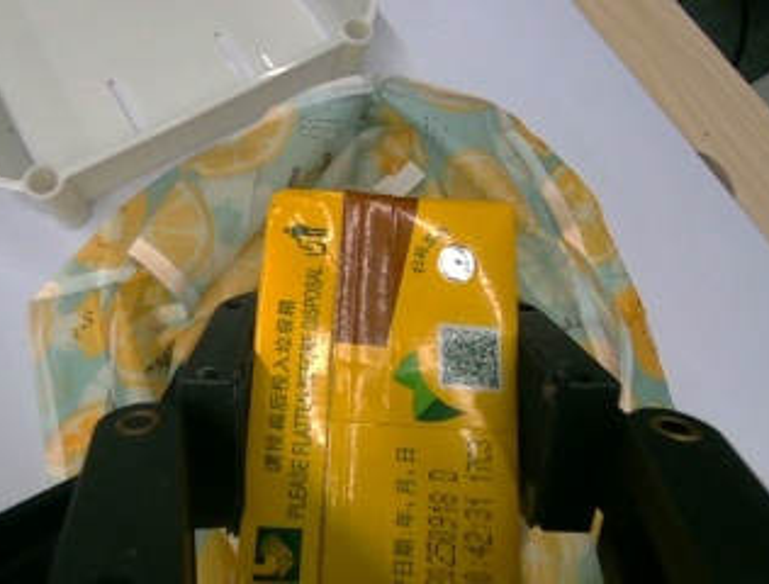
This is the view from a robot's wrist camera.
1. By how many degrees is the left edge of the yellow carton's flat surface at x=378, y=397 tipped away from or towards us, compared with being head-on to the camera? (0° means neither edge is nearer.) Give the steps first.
Normal (right, down, forward): [0.13, -0.25, -0.96]
Result: 7 degrees towards us
